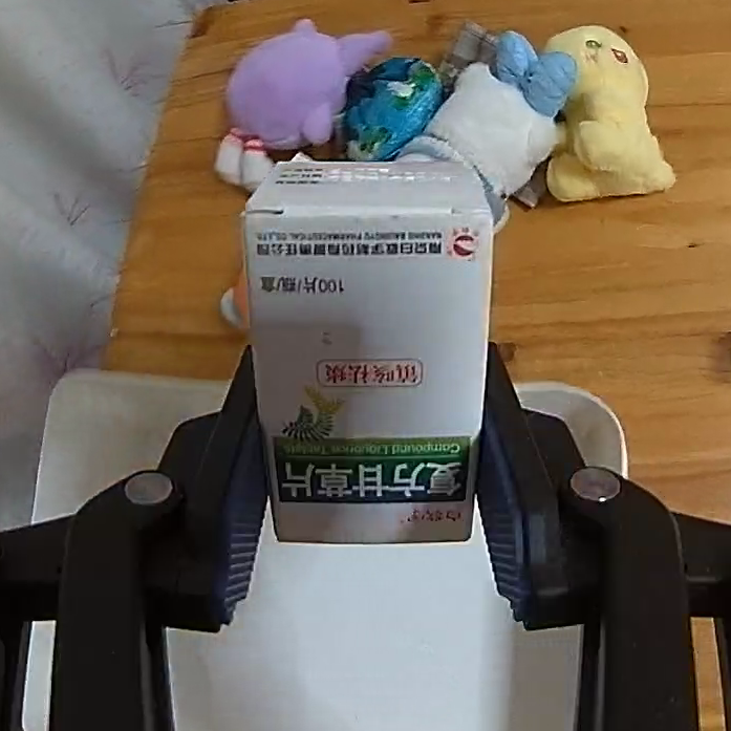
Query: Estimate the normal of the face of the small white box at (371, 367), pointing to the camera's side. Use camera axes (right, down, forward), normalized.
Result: (-0.05, 0.46, -0.89)
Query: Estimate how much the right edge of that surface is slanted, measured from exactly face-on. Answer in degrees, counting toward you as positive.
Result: 2
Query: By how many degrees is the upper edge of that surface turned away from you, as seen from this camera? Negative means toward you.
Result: -27
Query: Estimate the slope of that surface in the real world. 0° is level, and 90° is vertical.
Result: 43°
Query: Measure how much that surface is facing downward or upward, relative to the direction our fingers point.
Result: 3° up
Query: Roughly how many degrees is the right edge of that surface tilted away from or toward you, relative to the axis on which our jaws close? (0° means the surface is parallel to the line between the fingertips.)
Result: 3° toward
